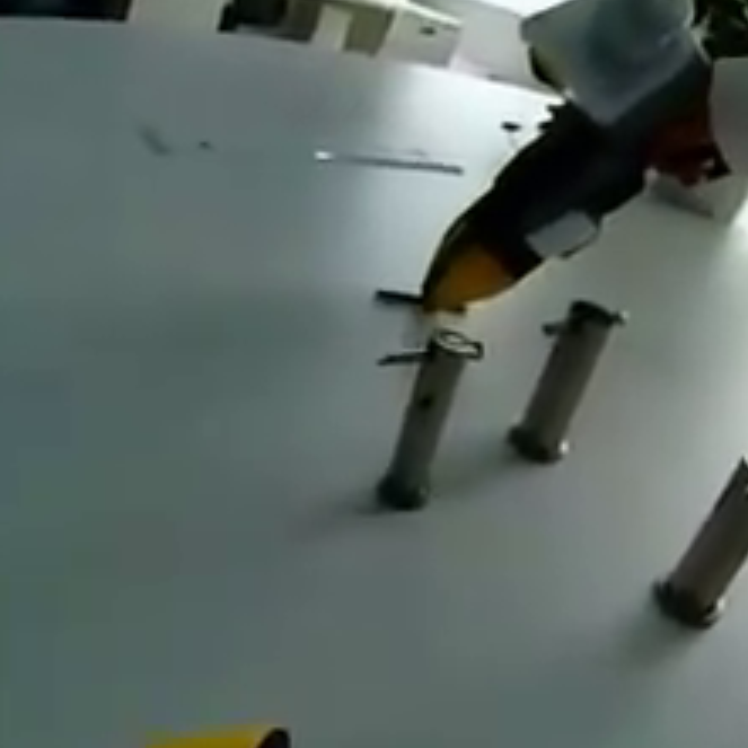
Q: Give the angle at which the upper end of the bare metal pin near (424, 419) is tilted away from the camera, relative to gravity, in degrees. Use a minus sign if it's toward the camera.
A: 1
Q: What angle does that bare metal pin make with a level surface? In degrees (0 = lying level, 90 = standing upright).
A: 88°
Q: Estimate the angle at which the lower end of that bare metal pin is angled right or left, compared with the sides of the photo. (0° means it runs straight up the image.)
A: Left by 16°
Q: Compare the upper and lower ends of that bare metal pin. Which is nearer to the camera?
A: Upper
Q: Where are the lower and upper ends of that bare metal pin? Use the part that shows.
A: (399, 509) and (452, 330)
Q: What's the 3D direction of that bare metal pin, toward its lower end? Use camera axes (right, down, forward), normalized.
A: [-0.22, 0.84, 0.50]
